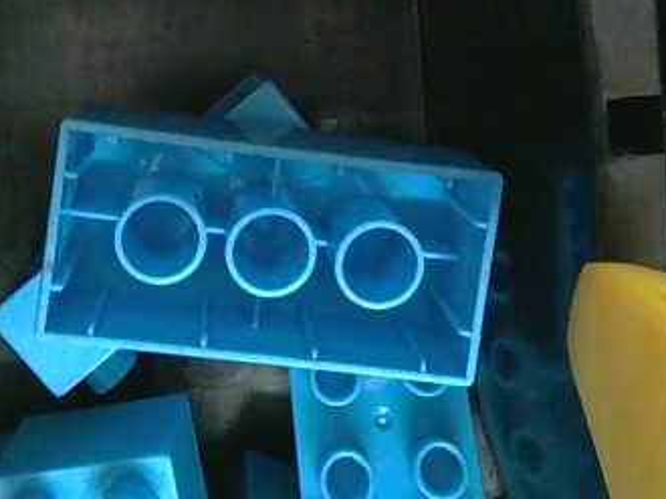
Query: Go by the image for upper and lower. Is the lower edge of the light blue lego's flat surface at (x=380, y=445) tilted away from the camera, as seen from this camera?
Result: Yes
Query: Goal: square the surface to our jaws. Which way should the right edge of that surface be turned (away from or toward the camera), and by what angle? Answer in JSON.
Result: {"turn": "away", "degrees": 2}
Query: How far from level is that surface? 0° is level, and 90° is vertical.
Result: 10 degrees
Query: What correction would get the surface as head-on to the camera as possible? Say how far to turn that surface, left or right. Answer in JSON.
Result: {"turn": "left", "degrees": 6}
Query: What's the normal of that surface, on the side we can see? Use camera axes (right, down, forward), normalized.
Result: [0.05, 0.13, -0.99]
